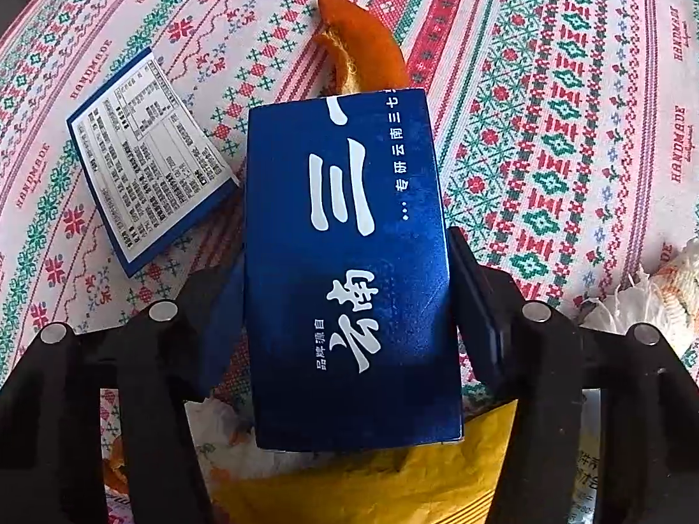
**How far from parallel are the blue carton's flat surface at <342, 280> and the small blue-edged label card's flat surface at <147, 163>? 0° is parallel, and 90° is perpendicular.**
1 degree.

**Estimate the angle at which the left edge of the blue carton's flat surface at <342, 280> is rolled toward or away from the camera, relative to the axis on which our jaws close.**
Away by 4 degrees.

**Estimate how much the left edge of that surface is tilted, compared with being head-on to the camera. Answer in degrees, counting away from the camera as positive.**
5

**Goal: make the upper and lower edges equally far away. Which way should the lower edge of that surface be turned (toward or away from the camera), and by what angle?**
Turn it away from the camera by 3 degrees.

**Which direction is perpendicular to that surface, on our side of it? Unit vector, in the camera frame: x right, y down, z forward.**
(-0.07, -0.10, -0.99)

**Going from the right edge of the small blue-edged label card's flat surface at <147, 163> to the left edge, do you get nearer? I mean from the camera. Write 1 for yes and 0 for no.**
0

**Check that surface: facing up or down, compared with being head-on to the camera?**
Up.

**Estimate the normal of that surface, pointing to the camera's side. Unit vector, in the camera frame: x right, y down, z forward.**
(-0.09, -0.10, -0.99)

